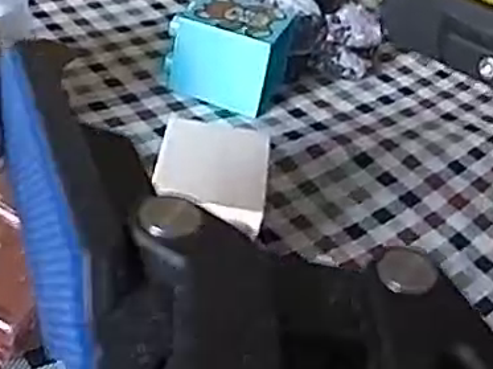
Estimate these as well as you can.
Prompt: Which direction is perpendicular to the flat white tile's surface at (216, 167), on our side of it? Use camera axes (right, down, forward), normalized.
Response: (0.20, -0.76, -0.62)

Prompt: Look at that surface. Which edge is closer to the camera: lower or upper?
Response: Lower.

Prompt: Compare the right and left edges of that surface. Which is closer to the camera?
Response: Left.

